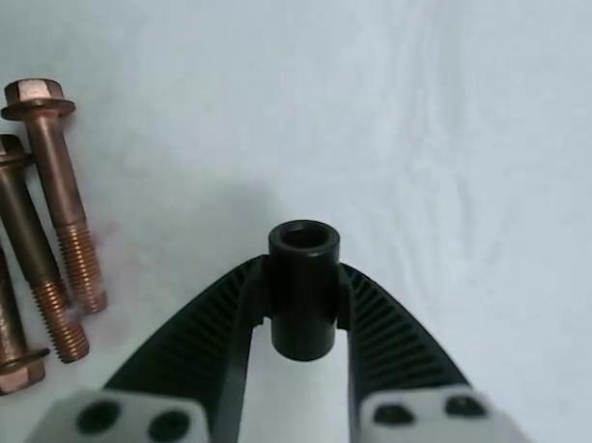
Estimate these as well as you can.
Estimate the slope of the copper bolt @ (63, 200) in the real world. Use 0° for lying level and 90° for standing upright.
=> 6°
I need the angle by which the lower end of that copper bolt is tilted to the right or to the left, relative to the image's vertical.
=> to the right by 16°
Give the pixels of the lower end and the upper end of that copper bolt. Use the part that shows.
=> (95, 312) and (29, 79)
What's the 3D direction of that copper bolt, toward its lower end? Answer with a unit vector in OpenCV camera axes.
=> [0.22, 0.97, 0.13]
